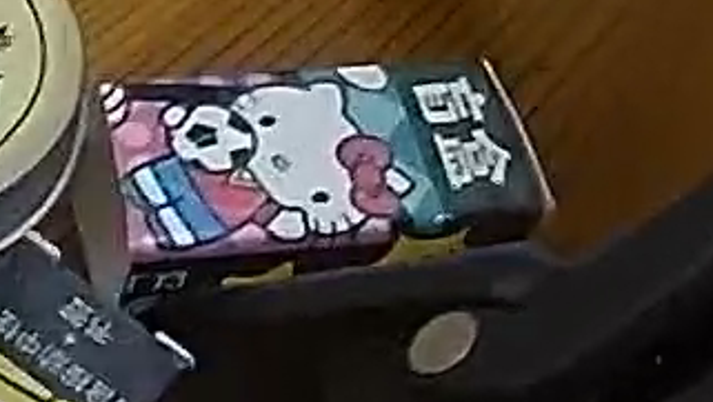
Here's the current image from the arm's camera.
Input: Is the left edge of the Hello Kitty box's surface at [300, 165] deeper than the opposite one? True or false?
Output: False.
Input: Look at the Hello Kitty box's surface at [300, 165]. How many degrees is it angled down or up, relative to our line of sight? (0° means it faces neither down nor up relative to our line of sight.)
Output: 40° up.
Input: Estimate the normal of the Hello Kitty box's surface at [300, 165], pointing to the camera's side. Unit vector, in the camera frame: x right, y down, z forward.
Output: x=0.26, y=-0.61, z=-0.75
